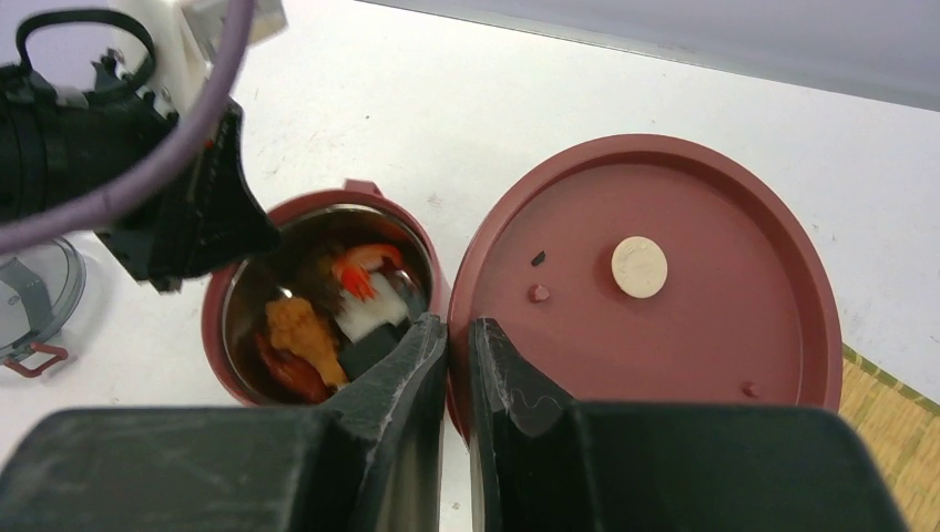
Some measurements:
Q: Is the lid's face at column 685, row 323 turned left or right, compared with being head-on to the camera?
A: right
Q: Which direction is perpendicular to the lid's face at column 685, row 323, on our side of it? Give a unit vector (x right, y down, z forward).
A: x=0.11, y=-0.09, z=-0.99
